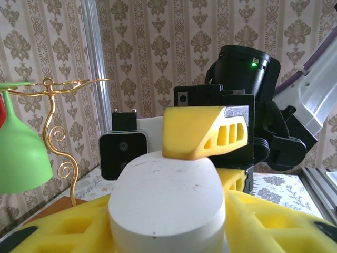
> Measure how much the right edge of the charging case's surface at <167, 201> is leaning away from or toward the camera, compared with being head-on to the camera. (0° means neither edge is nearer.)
toward by 4°
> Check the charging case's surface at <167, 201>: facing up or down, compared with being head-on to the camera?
up
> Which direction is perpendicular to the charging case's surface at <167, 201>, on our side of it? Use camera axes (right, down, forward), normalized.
[-0.04, -0.94, -0.35]
